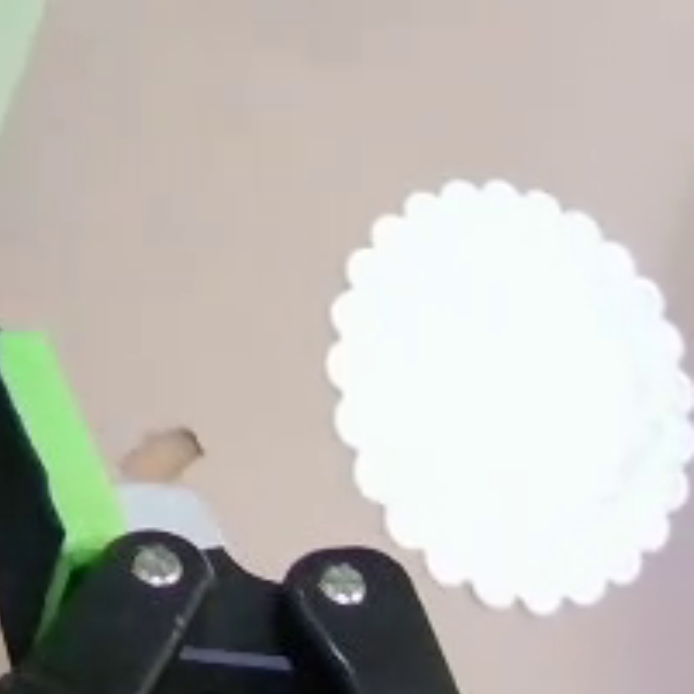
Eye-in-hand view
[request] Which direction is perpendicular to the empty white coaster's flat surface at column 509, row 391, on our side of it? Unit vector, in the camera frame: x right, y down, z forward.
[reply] (0.39, -0.43, -0.82)
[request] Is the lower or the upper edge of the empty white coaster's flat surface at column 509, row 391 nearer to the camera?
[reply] lower
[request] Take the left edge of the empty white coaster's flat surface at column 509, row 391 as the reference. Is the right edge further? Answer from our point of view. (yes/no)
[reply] yes
